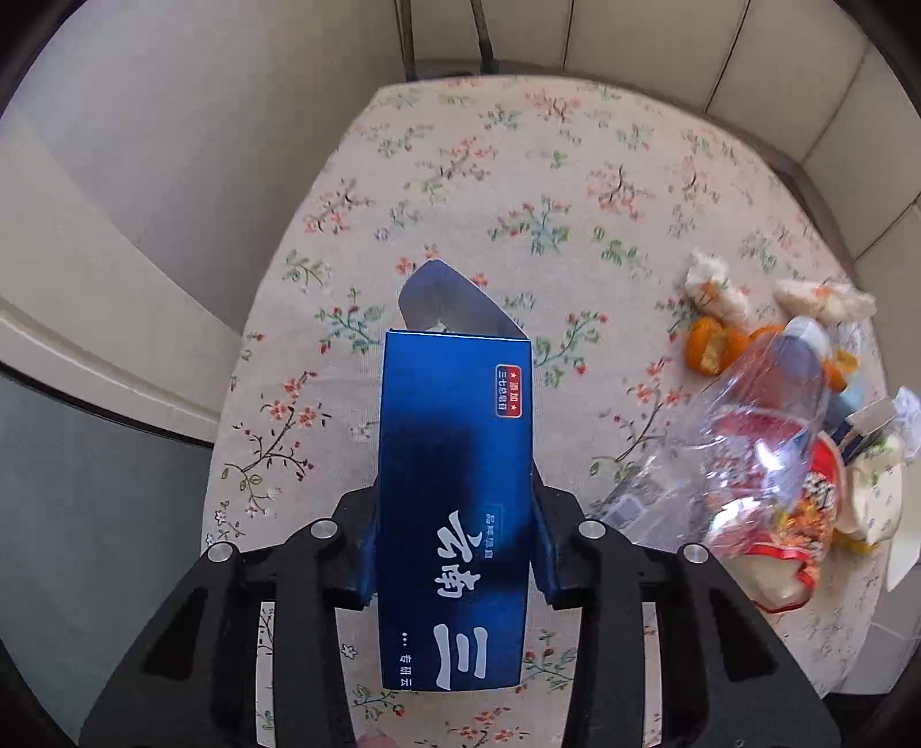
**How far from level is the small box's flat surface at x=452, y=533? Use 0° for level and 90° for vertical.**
7 degrees

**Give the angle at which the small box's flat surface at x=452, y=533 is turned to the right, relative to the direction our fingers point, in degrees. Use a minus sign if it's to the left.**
7

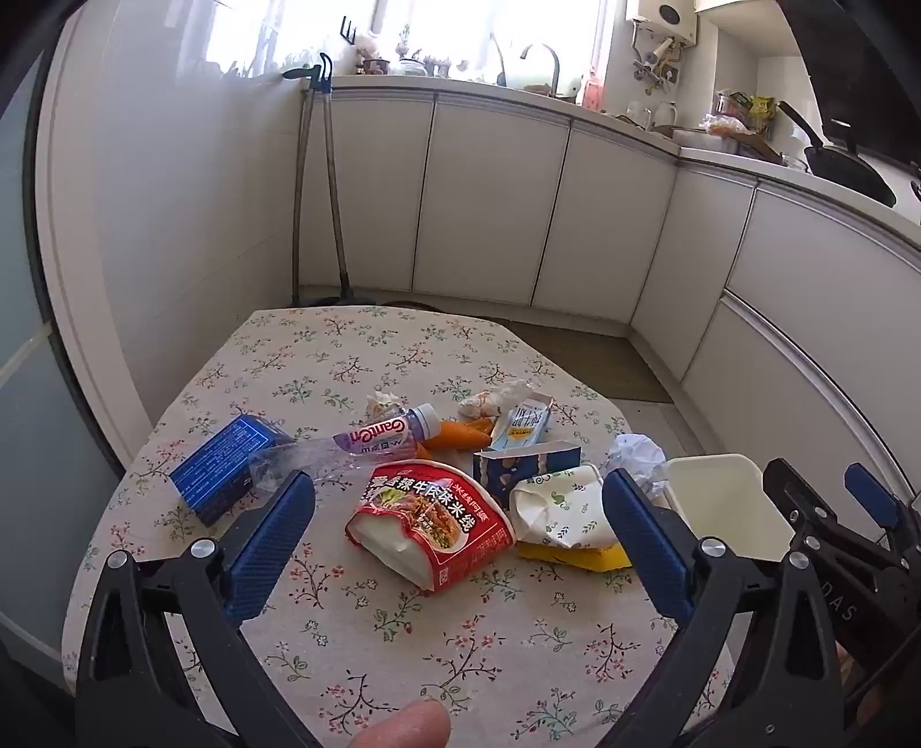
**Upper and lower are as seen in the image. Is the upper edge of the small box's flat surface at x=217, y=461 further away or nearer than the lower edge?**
Further away

